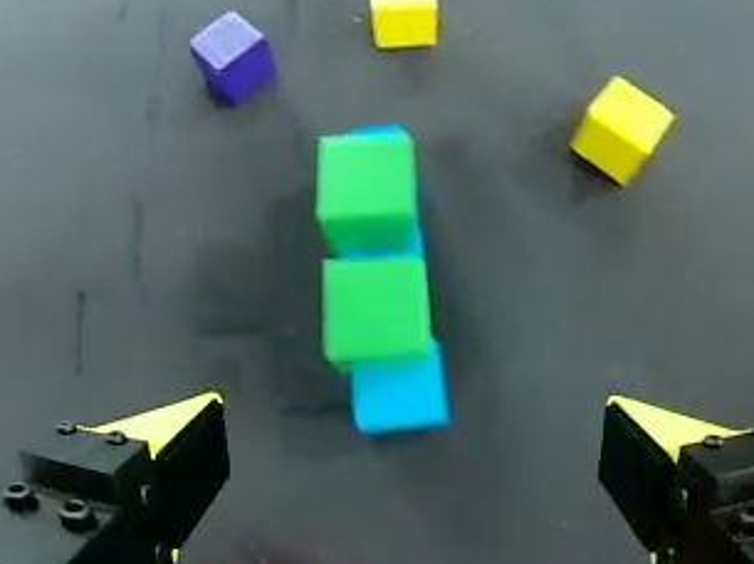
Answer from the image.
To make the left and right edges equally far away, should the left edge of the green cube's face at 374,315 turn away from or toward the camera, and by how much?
Turn it 5° toward the camera
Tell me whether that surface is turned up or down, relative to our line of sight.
Up
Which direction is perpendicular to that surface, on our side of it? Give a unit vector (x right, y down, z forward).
(-0.09, -0.27, -0.96)
